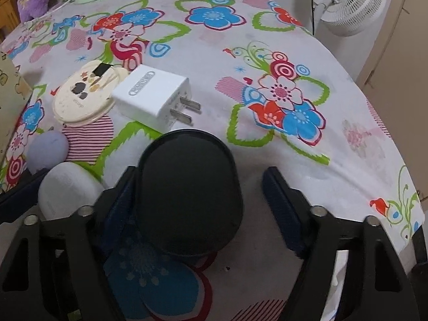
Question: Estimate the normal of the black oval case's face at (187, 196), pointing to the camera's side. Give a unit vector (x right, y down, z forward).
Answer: x=0.03, y=-0.47, z=-0.88

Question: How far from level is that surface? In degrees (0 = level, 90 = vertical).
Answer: 3°

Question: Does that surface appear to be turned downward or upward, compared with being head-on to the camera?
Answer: up

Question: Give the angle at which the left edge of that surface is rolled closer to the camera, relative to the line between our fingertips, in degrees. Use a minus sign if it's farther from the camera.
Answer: -1

